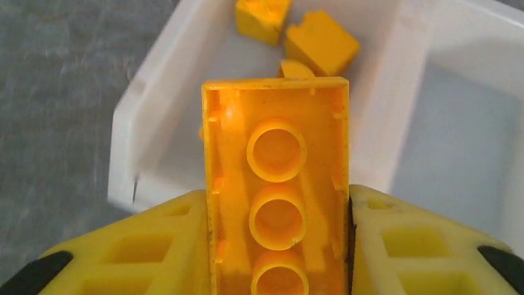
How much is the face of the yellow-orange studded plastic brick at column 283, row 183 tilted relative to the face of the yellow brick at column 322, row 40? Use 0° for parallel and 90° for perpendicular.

24 degrees

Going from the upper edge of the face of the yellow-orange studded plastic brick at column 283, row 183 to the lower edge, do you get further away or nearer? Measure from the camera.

Further away

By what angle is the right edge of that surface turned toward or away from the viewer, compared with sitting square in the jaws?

1 degree away

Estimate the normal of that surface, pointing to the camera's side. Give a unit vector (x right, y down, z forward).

[-0.05, 0.19, -0.98]

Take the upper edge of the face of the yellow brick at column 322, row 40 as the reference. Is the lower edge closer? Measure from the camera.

Yes

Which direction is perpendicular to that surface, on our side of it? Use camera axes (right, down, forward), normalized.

[-0.02, -0.22, -0.97]

